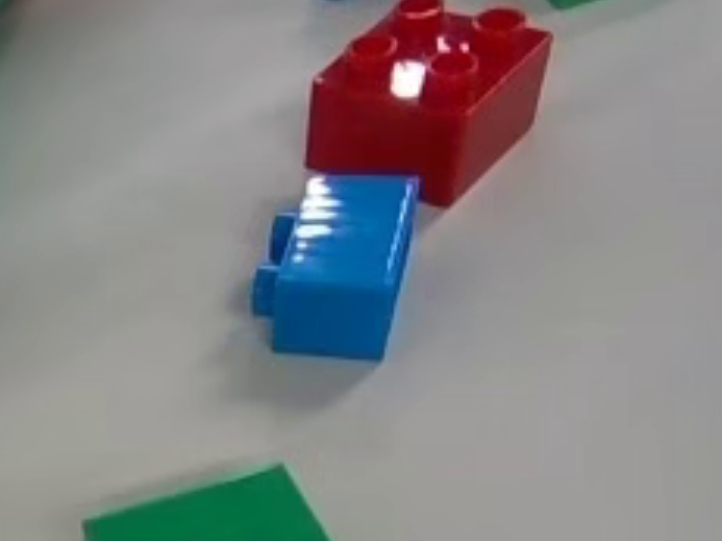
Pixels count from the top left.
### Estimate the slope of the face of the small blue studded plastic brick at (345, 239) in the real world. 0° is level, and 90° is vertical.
0°.

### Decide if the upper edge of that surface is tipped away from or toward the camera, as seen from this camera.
Away from the camera.

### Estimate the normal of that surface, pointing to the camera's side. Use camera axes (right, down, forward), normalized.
(0.04, -0.80, -0.59)

